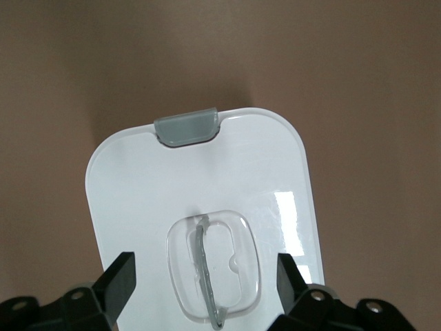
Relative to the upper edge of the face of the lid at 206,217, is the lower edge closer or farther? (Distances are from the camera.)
Farther.
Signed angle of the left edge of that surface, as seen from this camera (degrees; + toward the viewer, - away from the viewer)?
0
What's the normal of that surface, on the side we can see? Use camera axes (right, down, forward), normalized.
x=0.05, y=0.13, z=-0.99
